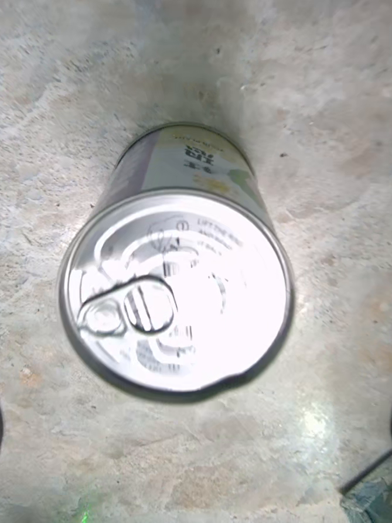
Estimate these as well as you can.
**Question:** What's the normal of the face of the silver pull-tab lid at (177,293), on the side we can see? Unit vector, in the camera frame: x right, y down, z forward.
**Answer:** [0.00, 0.47, -0.88]

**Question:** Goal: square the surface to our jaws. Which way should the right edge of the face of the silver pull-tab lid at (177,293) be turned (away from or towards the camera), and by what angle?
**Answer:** 0°

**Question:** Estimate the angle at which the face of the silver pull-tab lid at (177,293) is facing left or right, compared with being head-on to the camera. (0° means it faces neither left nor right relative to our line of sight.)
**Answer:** 3° left

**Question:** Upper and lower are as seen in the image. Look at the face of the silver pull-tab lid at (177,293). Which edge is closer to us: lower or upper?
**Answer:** Upper

